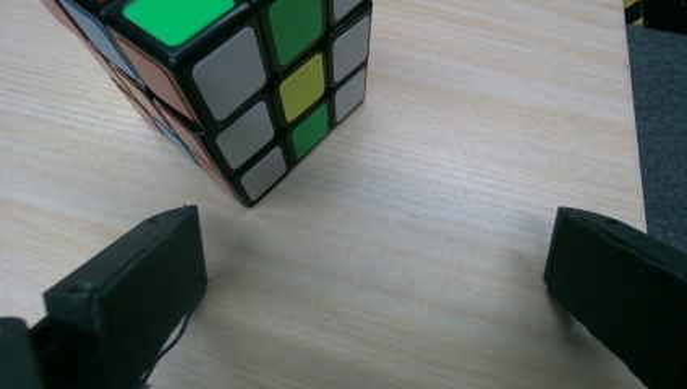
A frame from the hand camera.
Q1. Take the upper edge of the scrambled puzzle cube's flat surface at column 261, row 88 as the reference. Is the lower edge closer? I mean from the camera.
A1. no

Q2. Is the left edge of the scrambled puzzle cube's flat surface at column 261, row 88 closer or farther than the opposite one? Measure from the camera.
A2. closer

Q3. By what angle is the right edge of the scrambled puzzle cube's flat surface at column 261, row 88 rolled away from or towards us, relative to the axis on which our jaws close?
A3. away by 51 degrees

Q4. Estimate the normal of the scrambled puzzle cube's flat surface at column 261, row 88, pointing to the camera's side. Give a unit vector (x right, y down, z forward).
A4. (0.77, 0.57, -0.27)

